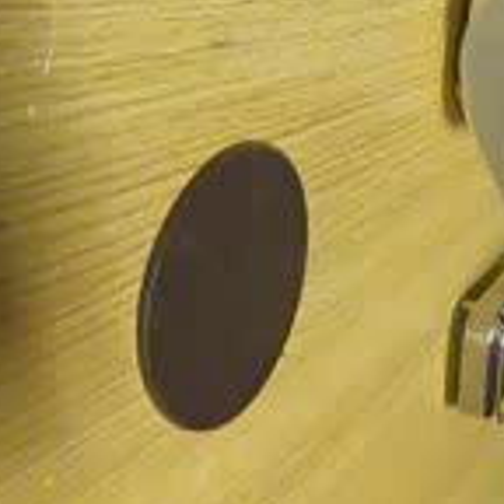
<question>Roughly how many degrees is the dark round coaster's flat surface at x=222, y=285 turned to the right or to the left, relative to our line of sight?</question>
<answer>60° to the right</answer>
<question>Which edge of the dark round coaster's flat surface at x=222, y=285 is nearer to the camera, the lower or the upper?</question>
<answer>the upper edge</answer>
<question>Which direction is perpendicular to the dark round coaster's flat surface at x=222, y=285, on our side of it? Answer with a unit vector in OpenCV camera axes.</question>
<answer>x=0.85, y=0.23, z=-0.48</answer>
